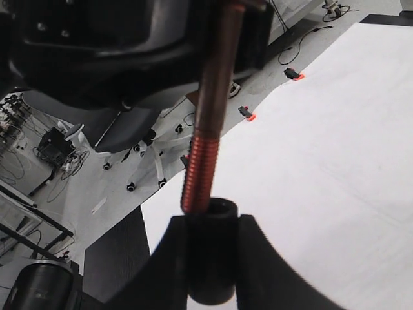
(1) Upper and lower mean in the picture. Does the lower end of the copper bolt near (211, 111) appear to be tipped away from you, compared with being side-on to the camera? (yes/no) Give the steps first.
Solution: Ends: lower (191, 214); upper (232, 1)
Axis, upper to lower (right, down, forward): [-0.18, 0.93, 0.32]
Result: Yes.
